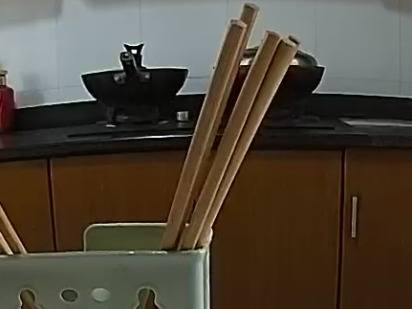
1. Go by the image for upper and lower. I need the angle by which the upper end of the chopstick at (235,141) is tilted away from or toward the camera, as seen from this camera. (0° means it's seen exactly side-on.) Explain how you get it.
Ends: upper (285,34); lower (188,250)
Axis, lower to upper (right, down, forward): (0.35, -0.84, -0.41)
Result: 23 degrees toward
